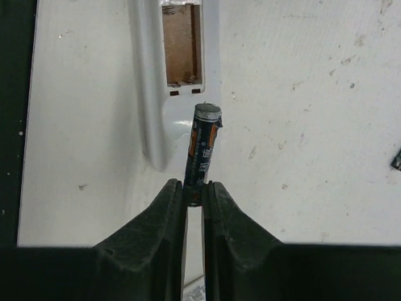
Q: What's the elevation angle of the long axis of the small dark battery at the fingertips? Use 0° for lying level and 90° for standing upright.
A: 6 degrees.
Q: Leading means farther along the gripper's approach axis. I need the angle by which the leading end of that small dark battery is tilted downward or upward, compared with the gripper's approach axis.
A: 66 degrees up.
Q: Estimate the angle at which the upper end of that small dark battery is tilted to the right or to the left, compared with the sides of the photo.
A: 12 degrees right.
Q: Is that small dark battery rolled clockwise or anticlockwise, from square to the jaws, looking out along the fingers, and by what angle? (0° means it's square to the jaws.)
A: 11 degrees clockwise.
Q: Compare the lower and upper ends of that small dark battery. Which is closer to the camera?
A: Upper.
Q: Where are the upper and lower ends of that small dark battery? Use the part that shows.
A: column 210, row 103 and column 189, row 206
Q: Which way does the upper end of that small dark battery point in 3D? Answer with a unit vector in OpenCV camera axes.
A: x=0.18, y=-0.88, z=-0.44
